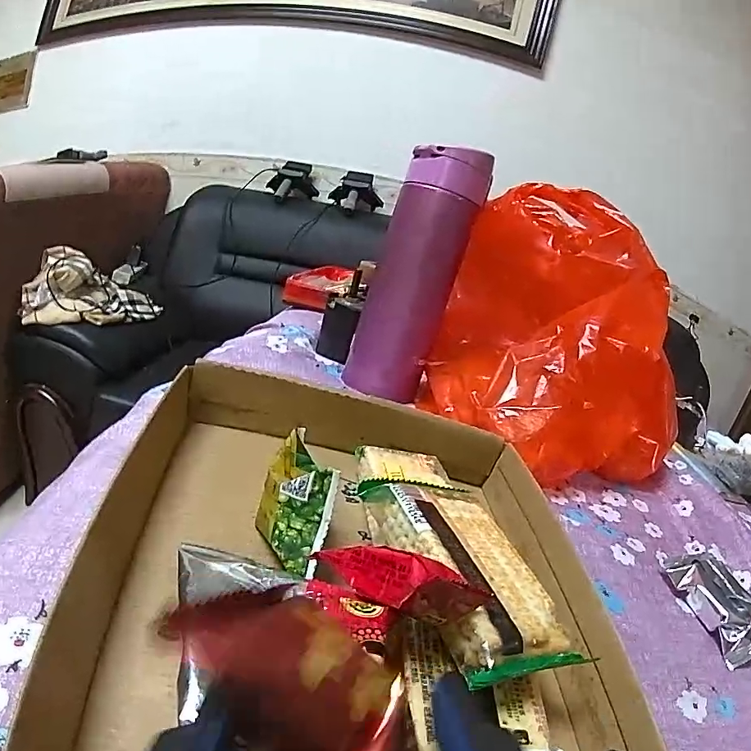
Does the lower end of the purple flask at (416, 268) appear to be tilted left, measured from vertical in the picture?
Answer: yes
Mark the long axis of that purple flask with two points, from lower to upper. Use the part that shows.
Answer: (374, 396) and (458, 142)
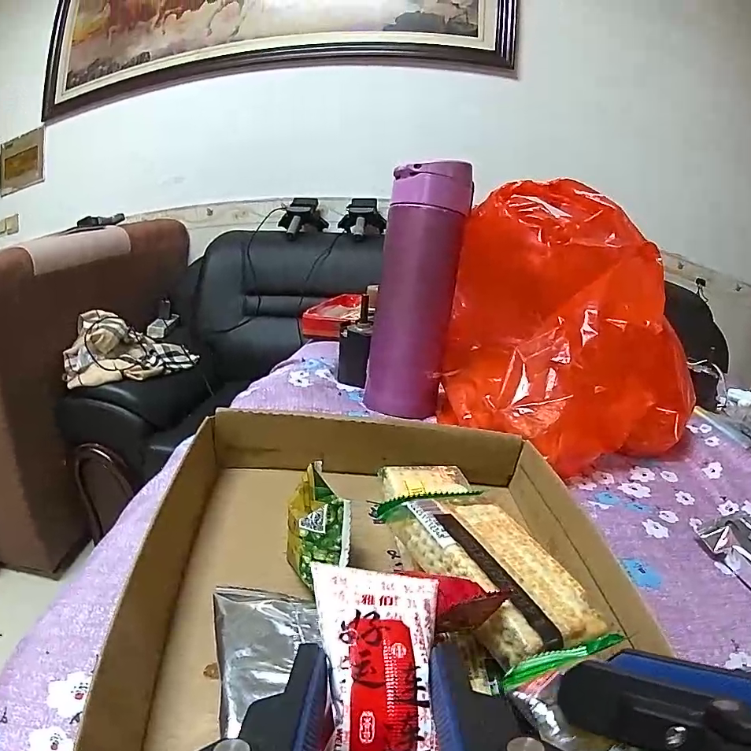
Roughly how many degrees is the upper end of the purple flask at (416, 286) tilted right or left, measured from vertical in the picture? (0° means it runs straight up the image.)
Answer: right by 7°
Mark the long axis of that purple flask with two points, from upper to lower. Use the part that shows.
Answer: (433, 157) and (399, 417)
